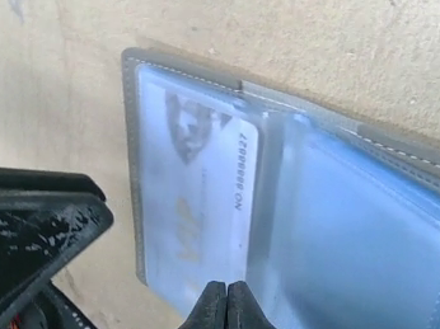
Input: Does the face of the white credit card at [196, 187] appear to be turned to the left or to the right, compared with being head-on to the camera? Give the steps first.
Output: Normal (right, down, forward): [-0.75, 0.23, -0.61]
Result: Left
